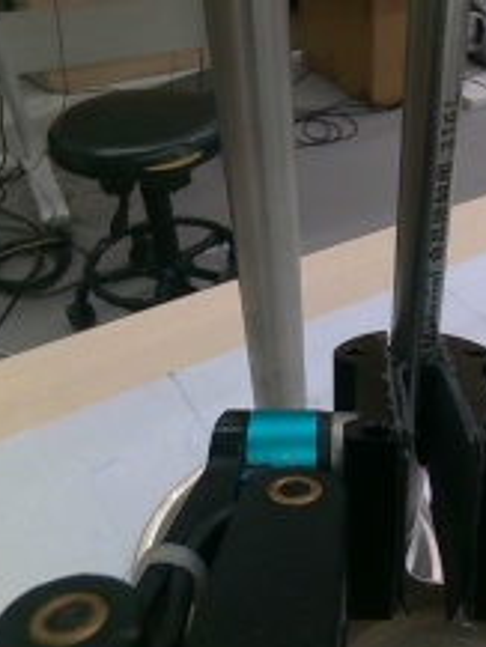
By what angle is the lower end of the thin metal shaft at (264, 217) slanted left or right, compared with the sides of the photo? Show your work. Ends: lower (281, 408); upper (245, 0)
Result: right by 5 deg
